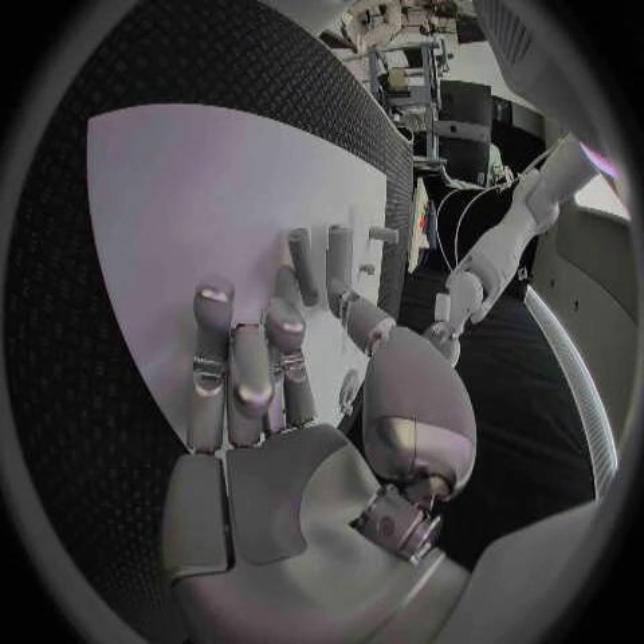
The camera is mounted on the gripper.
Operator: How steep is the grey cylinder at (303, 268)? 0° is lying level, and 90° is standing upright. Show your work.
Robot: Ends: upper (295, 229); lower (311, 306)
Axis, lower to upper (right, down, forward): (-0.15, -0.67, -0.73)
Up: (0.82, 0.27, -0.51)
Result: 4°.
